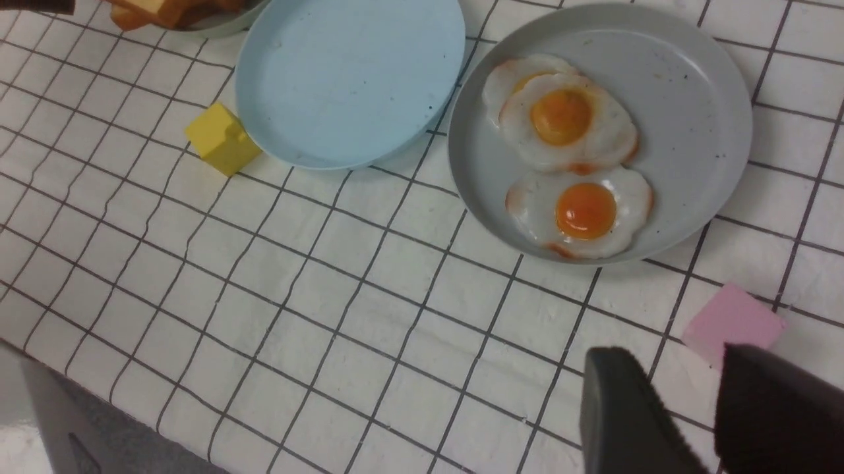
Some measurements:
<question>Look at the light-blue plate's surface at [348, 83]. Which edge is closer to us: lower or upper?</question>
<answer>Lower.</answer>
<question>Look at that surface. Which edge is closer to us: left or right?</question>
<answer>Right.</answer>
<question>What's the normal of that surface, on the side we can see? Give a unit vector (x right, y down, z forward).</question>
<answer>[-0.28, -0.31, -0.91]</answer>
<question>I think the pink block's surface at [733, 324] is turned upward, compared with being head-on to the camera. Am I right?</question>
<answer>Yes.</answer>
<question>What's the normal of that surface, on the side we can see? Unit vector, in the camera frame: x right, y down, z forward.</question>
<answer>[-0.31, -0.32, -0.89]</answer>
